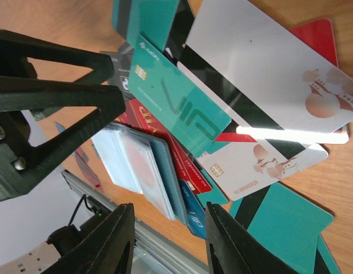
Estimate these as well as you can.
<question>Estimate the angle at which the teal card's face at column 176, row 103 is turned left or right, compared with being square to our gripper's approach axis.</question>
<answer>left by 43 degrees</answer>
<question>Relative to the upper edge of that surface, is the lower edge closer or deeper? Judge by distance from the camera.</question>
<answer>deeper</answer>
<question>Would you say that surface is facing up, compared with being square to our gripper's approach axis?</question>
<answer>no</answer>
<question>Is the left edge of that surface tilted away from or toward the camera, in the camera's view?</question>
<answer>away</answer>
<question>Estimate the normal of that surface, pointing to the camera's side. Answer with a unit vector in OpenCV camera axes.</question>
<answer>x=-0.66, y=0.48, z=-0.58</answer>
